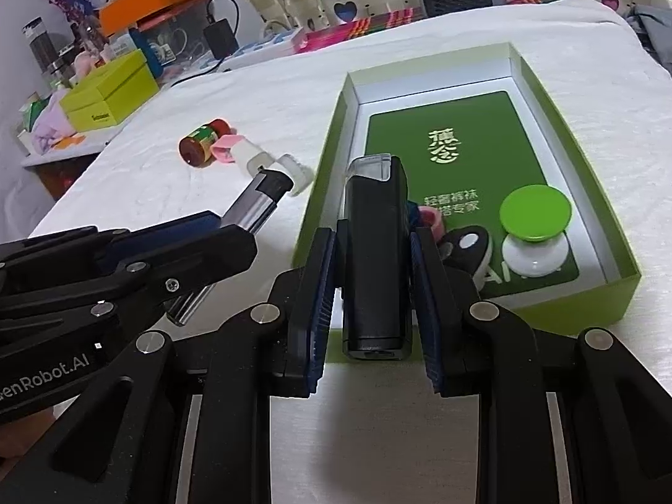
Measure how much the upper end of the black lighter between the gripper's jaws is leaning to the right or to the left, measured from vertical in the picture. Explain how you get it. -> Ends: upper (378, 154); lower (373, 359)
Result: 2 degrees right
